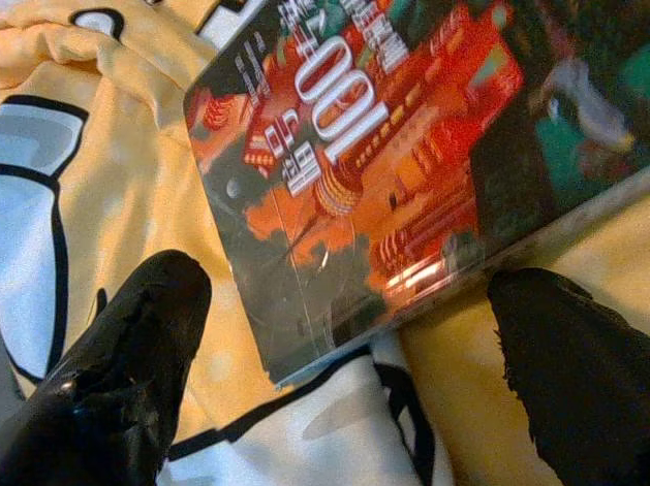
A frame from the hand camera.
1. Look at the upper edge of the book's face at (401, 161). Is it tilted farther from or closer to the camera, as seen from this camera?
farther
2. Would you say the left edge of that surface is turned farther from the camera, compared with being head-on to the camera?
yes
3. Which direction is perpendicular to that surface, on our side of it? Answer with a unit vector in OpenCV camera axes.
[-0.60, -0.17, -0.78]
